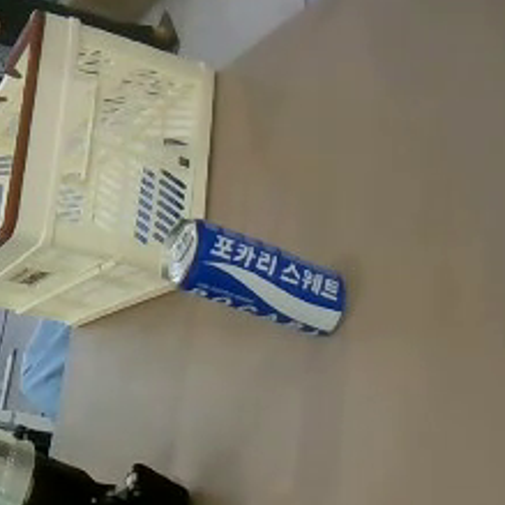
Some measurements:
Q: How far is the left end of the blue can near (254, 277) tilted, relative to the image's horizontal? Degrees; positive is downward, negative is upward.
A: -19
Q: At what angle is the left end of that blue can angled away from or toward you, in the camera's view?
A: 25° toward me
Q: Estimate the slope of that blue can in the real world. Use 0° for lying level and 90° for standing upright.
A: 88°
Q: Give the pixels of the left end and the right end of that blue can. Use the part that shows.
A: (165, 248) and (343, 308)
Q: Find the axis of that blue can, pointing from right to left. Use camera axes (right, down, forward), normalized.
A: (-0.87, -0.28, -0.41)
